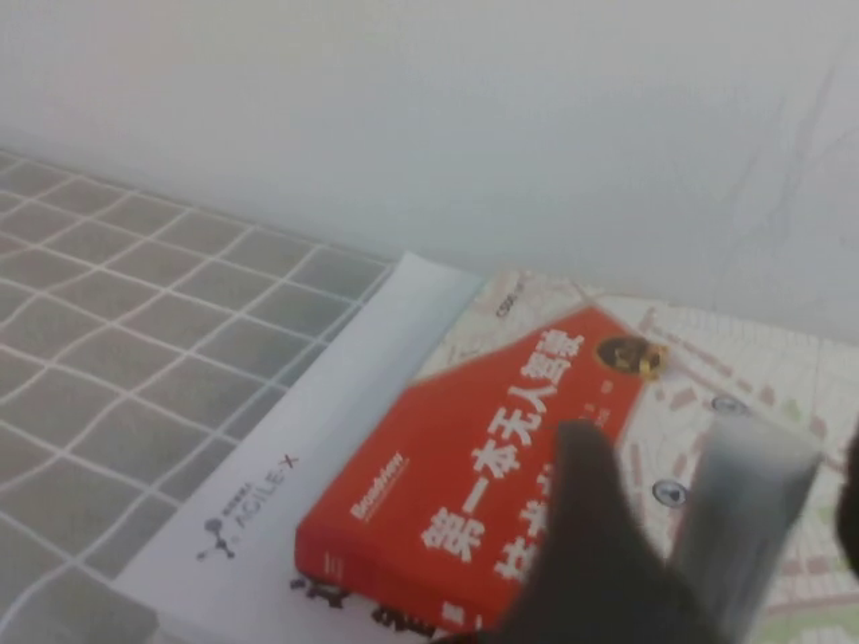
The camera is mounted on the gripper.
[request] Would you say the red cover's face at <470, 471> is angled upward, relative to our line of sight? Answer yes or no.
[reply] Yes
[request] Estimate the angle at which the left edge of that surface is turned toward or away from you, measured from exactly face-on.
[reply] 3° toward me
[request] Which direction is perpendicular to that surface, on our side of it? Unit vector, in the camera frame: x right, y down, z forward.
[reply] [0.01, -0.84, -0.55]
